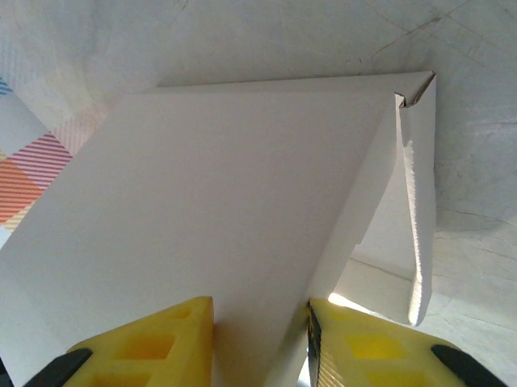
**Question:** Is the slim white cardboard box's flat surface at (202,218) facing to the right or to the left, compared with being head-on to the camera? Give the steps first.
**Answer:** Normal (right, down, forward): (-0.45, -0.51, -0.73)
Result: to the left

